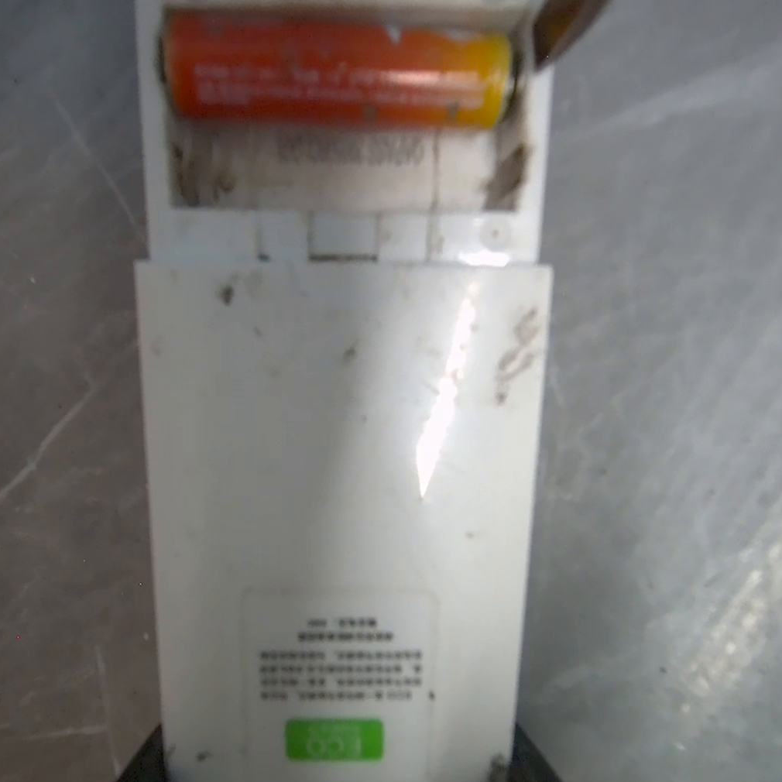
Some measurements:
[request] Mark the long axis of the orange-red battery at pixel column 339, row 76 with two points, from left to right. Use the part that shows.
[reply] column 162, row 69 and column 514, row 83
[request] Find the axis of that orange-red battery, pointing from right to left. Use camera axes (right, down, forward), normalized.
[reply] (-0.99, -0.03, -0.13)
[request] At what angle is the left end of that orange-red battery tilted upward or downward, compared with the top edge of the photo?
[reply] 2 degrees up
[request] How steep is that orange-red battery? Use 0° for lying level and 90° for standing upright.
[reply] 20 degrees
